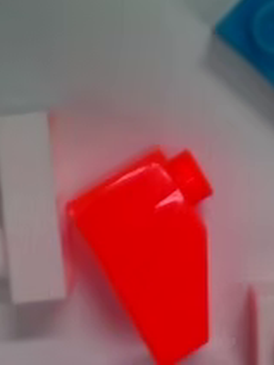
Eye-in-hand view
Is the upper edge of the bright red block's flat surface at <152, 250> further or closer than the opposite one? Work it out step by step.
Normal (right, down, forward): x=0.02, y=0.11, z=-0.99
Result: closer
